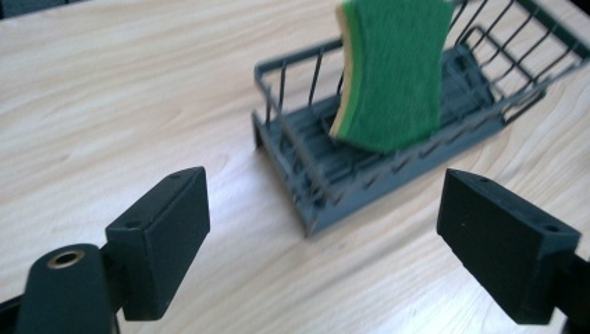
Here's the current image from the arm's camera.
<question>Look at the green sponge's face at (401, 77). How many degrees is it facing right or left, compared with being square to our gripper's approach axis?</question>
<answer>20° right</answer>
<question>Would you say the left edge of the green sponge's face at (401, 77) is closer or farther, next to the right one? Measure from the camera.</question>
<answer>closer</answer>
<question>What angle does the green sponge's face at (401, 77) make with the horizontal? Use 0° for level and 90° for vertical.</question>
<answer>42°</answer>
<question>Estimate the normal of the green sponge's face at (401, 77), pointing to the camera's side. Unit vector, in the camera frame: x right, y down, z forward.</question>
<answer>x=0.35, y=0.27, z=-0.90</answer>
